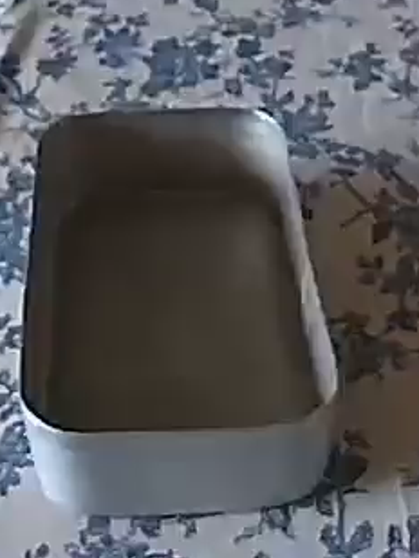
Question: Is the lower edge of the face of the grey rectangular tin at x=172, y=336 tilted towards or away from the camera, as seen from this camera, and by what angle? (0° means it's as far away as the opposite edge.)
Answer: 43 degrees towards

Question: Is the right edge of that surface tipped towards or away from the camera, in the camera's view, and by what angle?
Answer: 3 degrees towards

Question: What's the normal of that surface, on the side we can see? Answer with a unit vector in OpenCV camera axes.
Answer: [-0.02, -0.72, -0.69]

